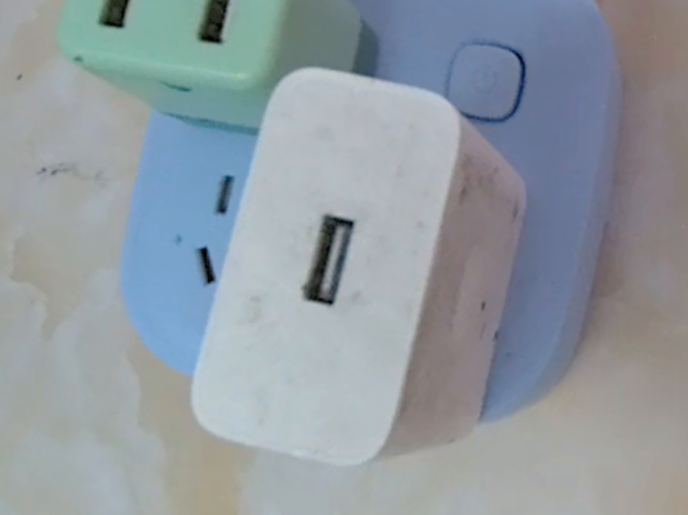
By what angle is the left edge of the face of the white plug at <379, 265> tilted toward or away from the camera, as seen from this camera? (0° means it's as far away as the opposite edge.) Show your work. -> Normal (right, down, forward): [-0.35, -0.12, -0.93]
Result: Away by 19°
